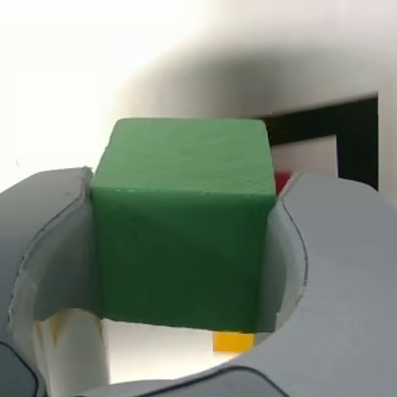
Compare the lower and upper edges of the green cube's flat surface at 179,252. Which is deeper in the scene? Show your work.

Normal (right, down, forward): x=-0.07, y=0.47, z=-0.88
Result: The lower edge.

